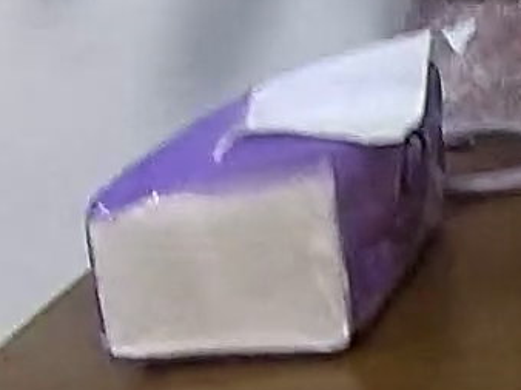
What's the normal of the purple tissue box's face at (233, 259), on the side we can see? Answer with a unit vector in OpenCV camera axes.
x=-0.37, y=0.29, z=-0.88

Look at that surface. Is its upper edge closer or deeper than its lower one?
Closer

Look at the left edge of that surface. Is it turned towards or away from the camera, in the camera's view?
Away from the camera

